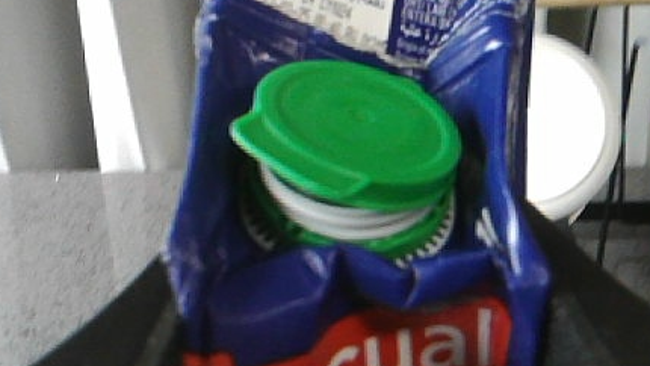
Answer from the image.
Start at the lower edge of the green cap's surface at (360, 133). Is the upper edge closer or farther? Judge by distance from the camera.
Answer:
Farther.
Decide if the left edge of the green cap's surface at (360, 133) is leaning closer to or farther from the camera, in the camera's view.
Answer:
Closer.
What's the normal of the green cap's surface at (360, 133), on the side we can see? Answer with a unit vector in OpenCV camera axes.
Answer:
(0.17, -0.73, -0.66)
